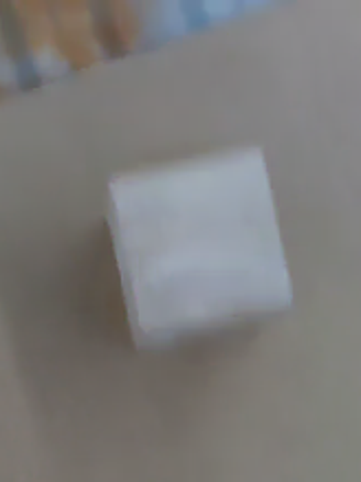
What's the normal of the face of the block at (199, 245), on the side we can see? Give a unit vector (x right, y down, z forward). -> [0.07, -0.23, -0.97]
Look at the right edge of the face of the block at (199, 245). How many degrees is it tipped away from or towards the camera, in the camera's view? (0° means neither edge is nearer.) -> 5 degrees away
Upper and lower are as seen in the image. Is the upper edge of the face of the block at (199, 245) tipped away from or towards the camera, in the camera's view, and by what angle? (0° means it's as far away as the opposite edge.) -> 13 degrees away
